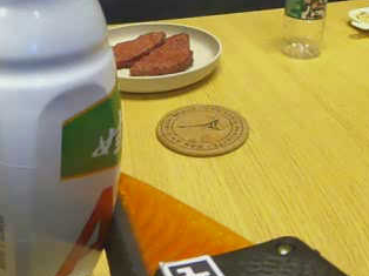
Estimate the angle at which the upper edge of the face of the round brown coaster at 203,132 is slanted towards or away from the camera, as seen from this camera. Away by 55°
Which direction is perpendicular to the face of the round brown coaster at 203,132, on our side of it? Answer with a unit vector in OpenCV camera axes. x=0.06, y=-0.81, z=-0.59
